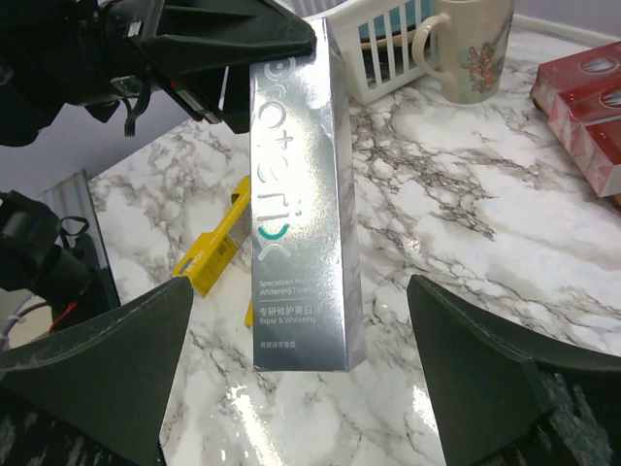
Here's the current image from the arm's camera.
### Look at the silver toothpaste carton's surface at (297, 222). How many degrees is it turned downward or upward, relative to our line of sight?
Upward by 13 degrees.

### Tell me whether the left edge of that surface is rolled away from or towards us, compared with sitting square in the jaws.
Away from us.

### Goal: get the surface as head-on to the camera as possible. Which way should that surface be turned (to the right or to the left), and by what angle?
Turn it to the right by 21 degrees.

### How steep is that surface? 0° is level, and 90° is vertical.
26 degrees.

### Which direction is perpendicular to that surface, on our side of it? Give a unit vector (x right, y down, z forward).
[-0.31, -0.19, -0.93]

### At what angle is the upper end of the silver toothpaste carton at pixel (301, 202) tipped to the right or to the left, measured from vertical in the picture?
To the left by 2 degrees.

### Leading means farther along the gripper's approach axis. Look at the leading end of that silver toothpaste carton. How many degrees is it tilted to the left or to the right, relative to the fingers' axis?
To the left by 1 degree.

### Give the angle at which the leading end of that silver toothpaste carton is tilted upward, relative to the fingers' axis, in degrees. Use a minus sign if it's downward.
28

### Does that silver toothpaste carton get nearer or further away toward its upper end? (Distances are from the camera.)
Further away.

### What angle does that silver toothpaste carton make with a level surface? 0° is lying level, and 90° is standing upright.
26 degrees.

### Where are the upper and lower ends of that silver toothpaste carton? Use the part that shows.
(296, 20) and (305, 372)

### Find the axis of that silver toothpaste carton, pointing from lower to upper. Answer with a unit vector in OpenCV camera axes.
[-0.03, -0.98, 0.21]

